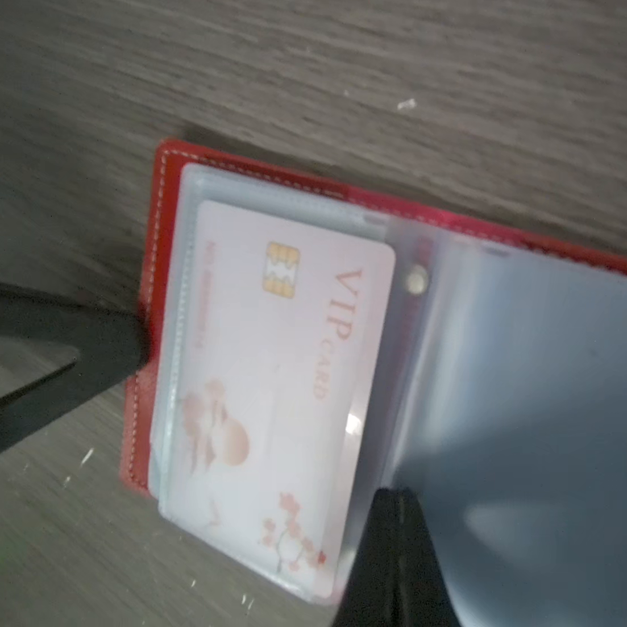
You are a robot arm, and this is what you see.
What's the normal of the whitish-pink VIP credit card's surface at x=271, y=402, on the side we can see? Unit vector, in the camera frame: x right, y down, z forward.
x=-0.53, y=0.15, z=-0.84

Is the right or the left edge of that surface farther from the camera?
left

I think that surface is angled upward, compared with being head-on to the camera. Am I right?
no

